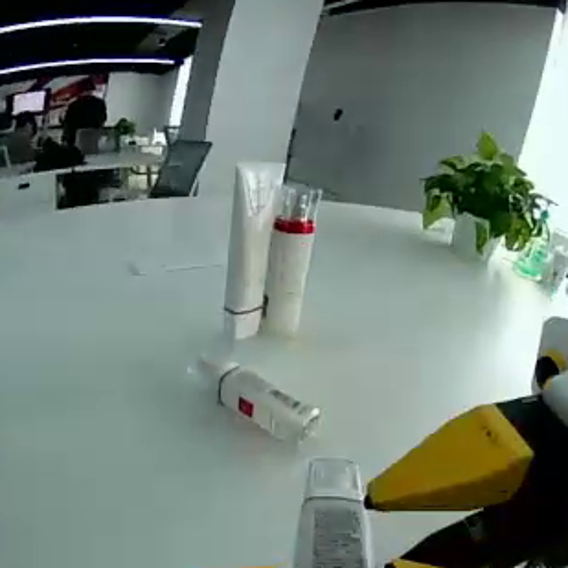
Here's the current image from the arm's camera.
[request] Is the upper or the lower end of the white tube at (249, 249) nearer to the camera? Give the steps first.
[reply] Ends: upper (261, 161); lower (240, 339)
Axis, lower to upper (right, down, forward): x=0.13, y=-0.93, z=-0.35
Result: The upper end.
